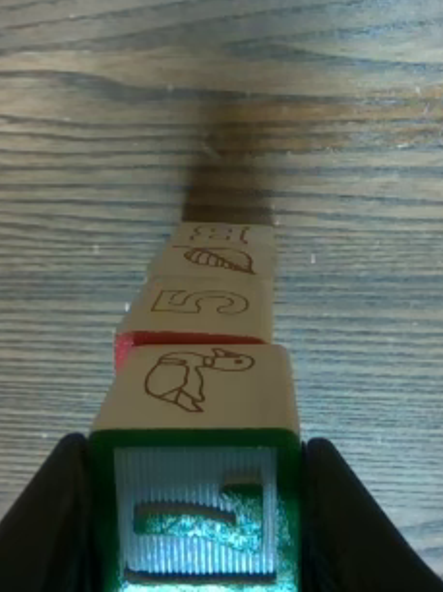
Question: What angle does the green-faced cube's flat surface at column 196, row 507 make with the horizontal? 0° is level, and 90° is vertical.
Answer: 24 degrees

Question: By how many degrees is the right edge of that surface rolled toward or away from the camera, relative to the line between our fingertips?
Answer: away by 1 degree

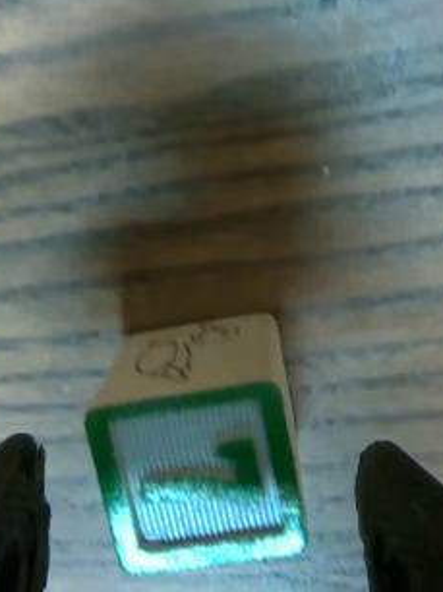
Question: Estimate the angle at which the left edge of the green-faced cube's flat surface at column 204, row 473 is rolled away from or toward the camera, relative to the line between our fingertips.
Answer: away by 6 degrees

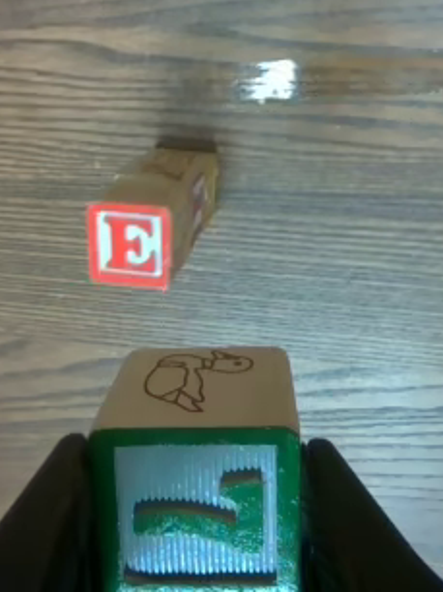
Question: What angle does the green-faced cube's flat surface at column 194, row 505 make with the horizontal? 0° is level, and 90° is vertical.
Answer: 22 degrees

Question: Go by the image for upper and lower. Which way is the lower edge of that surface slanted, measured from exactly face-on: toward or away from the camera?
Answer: away

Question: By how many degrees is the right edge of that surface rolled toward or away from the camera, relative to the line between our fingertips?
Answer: away by 1 degree

